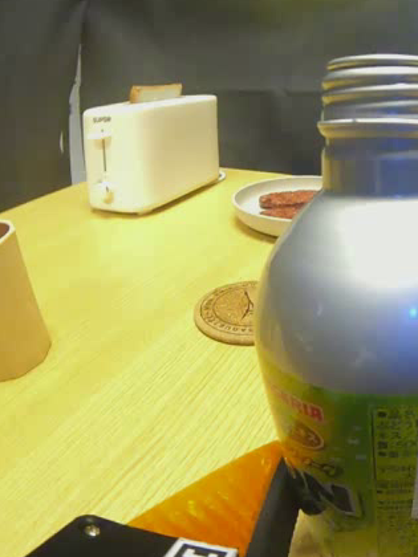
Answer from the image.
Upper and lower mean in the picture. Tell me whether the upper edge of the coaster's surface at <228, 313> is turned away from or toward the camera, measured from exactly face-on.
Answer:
away from the camera
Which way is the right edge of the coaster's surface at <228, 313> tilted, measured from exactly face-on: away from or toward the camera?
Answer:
toward the camera
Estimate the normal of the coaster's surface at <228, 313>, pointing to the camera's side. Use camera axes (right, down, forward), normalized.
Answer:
(-0.16, -0.85, -0.50)
